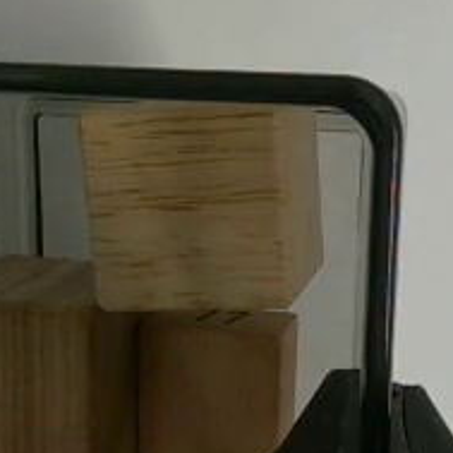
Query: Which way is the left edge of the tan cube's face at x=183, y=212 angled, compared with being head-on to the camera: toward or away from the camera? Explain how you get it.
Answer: Normal (right, down, forward): (-0.25, 0.10, -0.96)
Result: away
